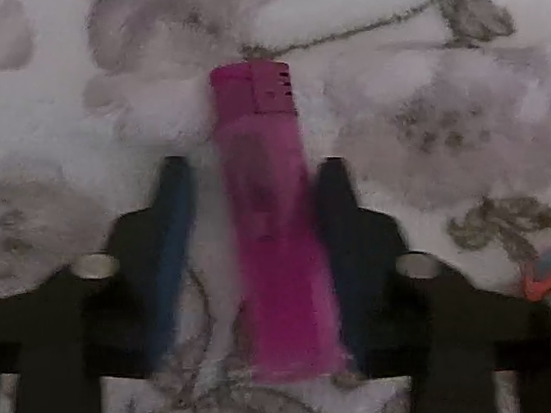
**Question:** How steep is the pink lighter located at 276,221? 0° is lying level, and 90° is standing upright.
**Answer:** 0 degrees

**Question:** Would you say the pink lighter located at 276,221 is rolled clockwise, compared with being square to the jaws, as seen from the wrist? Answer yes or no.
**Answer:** No

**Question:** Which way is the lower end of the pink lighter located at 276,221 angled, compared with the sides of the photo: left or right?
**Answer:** Right

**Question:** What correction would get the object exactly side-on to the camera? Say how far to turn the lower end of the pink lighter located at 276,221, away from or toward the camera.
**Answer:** Turn it away from the camera by 5 degrees

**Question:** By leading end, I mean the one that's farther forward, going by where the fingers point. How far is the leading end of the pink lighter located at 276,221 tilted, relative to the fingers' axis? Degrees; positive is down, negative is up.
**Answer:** -49

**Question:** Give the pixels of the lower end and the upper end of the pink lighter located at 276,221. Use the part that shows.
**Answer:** 303,378 and 249,61

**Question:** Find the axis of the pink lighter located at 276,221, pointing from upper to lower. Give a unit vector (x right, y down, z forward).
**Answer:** (0.17, 0.98, -0.11)

